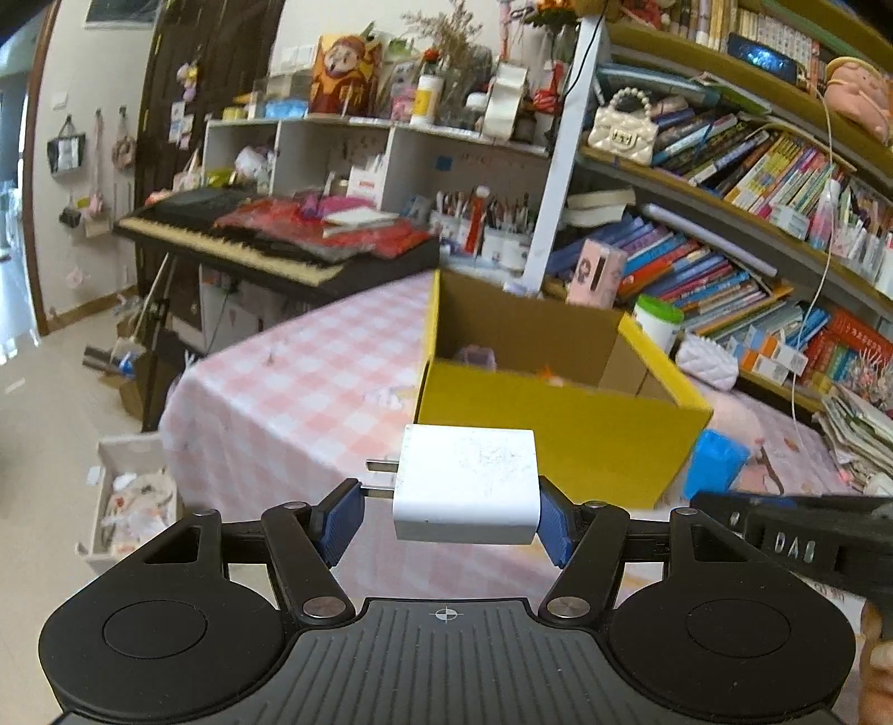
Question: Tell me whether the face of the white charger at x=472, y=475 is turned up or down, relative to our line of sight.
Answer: Up

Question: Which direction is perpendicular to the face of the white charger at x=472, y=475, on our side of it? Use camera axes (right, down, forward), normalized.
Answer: [-0.03, -0.79, -0.61]

